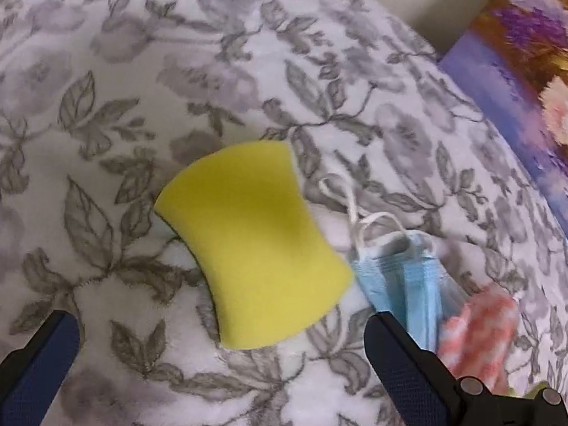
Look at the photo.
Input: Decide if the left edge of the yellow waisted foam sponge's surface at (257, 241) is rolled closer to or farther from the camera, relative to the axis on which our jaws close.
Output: closer
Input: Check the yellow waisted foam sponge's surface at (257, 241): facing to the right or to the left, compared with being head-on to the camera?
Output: right
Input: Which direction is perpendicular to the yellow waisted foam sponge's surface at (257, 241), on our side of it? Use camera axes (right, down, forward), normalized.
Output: [0.37, -0.19, -0.91]
